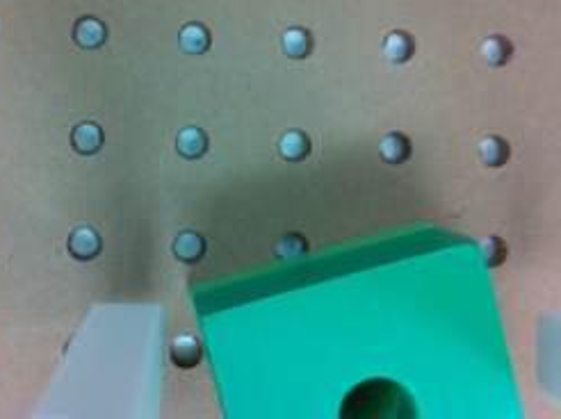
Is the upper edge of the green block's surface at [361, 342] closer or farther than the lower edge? Closer
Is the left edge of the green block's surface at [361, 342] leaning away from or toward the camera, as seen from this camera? Toward the camera
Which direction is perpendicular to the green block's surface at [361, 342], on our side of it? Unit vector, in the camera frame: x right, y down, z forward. x=0.20, y=0.09, z=-0.98
